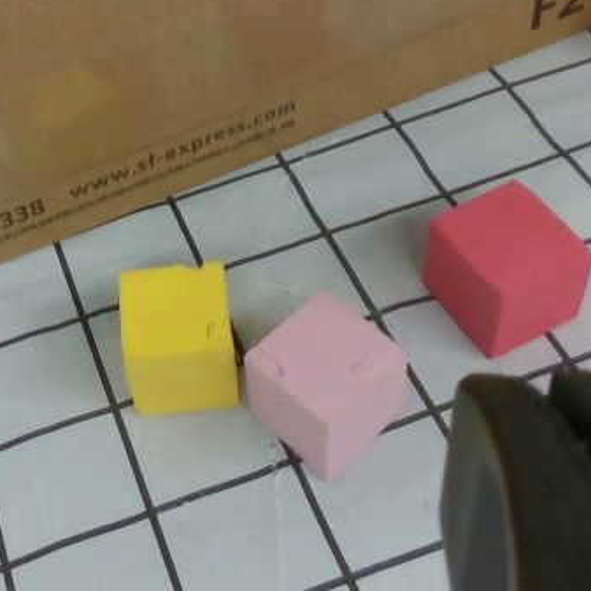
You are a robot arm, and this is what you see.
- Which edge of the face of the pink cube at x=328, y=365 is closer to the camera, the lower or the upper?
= lower
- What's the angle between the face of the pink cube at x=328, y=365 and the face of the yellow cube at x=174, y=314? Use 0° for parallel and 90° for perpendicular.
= 1 deg
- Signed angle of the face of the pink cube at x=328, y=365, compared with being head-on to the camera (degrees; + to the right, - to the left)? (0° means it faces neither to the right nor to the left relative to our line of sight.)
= 0
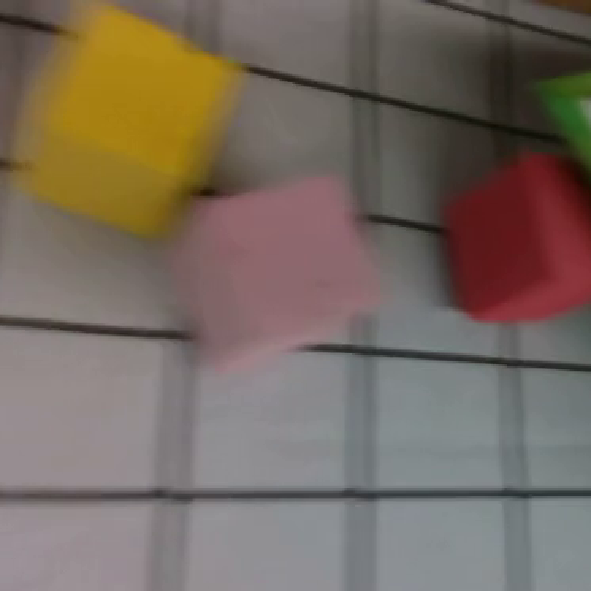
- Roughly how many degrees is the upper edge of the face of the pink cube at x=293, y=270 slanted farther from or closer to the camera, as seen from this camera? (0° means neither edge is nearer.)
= farther by 23 deg
